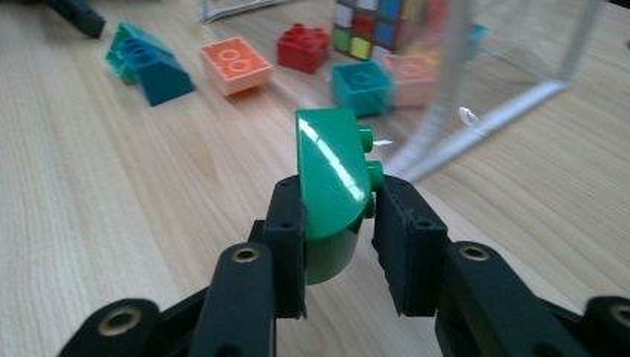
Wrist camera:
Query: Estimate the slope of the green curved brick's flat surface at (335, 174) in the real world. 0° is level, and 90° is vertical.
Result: 9 deg
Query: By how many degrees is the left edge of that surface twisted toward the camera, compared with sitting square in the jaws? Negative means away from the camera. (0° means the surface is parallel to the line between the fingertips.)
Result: -1
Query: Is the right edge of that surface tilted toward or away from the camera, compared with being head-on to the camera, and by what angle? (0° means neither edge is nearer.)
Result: Away from the camera by 3 deg
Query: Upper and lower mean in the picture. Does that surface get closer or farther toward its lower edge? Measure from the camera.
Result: Closer
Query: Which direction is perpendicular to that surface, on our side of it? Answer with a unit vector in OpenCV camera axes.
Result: x=0.00, y=-0.51, z=-0.86
